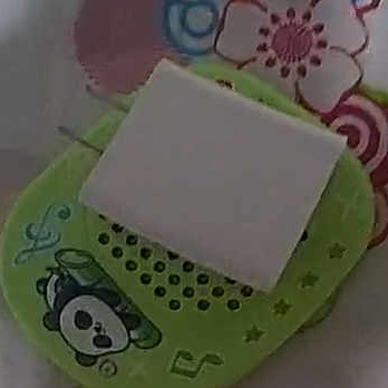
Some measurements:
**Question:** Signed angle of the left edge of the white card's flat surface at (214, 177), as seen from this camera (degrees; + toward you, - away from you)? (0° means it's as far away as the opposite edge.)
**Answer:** -4

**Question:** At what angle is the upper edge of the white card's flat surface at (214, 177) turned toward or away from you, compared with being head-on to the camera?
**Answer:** away by 8°

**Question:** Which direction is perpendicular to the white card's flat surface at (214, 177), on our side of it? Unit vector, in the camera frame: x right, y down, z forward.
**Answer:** [-0.09, -0.12, -0.99]

